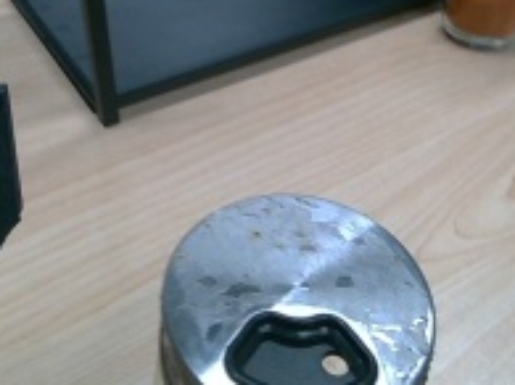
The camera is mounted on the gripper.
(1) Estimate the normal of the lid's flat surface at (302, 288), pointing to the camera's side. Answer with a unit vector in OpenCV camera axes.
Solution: x=0.05, y=-0.72, z=-0.69
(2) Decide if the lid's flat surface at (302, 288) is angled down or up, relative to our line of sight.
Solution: Up
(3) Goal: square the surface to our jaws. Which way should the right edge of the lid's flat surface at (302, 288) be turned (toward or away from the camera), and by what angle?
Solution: Turn it 1° toward the camera
